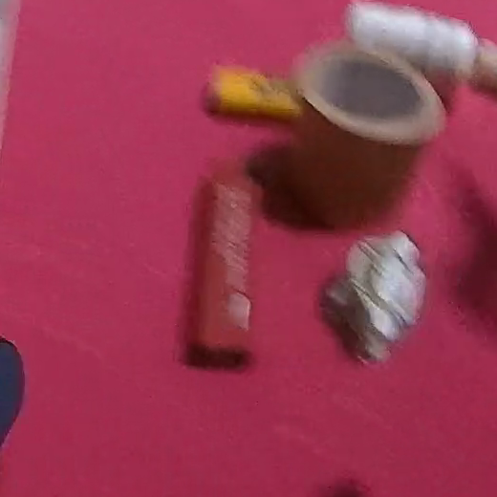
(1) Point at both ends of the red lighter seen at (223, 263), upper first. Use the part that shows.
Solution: (231, 162) and (216, 365)
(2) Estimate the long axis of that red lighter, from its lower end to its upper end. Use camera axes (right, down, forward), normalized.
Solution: [0.03, -0.79, 0.61]
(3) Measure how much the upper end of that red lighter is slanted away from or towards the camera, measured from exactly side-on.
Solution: 37° away.
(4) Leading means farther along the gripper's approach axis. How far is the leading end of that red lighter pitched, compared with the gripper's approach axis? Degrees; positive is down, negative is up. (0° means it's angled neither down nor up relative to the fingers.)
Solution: -31
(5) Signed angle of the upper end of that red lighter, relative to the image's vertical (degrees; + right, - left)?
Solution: 4
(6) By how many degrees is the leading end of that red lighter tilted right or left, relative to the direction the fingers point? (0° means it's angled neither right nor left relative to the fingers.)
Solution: 1° right.
